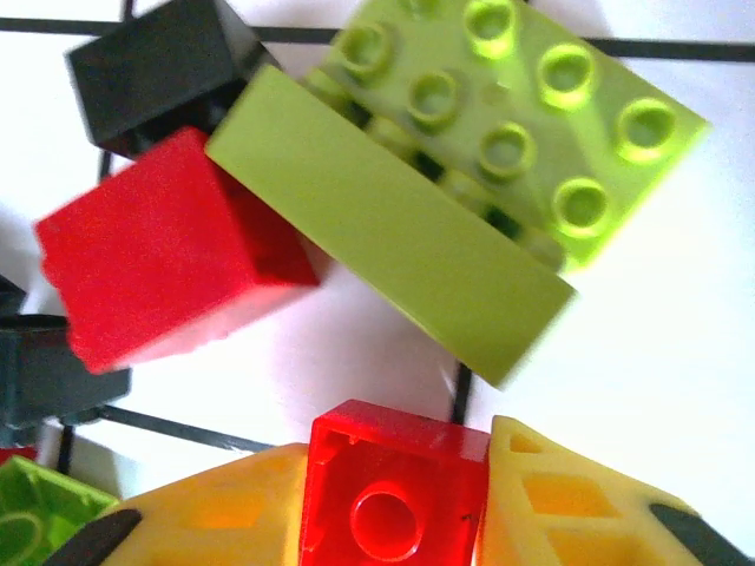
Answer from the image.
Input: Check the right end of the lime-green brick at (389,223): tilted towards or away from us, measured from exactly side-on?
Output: towards
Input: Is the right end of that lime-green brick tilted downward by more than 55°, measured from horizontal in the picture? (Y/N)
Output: N
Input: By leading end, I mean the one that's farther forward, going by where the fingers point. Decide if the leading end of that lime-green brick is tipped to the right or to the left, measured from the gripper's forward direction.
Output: left
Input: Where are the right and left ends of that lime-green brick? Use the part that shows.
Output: (534,341) and (237,100)
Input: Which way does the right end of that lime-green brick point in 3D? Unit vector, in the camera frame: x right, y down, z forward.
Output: x=0.75, y=0.64, z=-0.18
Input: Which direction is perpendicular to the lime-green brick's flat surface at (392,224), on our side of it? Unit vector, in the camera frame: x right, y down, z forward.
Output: x=-0.21, y=-0.02, z=-0.98
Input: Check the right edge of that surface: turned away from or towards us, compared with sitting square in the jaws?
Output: towards
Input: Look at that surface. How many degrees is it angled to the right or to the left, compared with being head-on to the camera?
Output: left by 10°
